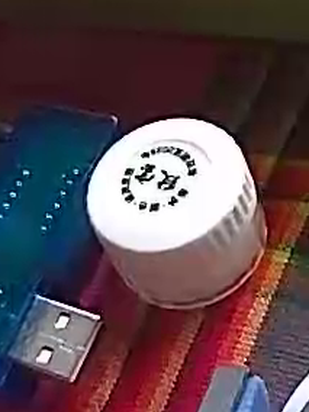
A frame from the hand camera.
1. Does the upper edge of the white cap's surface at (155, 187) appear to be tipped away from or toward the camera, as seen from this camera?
away
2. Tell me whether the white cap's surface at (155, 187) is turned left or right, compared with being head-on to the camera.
left
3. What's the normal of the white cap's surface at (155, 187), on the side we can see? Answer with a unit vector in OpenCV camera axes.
x=-0.30, y=-0.57, z=-0.77
